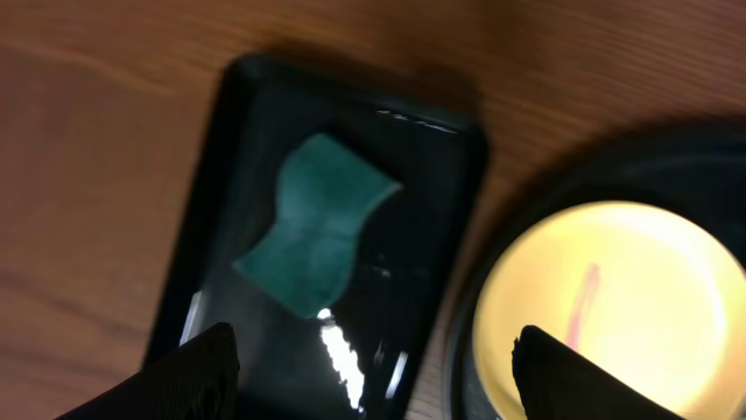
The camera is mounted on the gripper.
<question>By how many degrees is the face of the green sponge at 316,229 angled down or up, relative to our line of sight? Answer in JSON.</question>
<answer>{"direction": "down", "degrees": 4}</answer>
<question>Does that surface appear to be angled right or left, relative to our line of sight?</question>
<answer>Left</answer>
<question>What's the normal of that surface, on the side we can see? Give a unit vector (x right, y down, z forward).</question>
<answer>[-0.08, 0.03, -1.00]</answer>
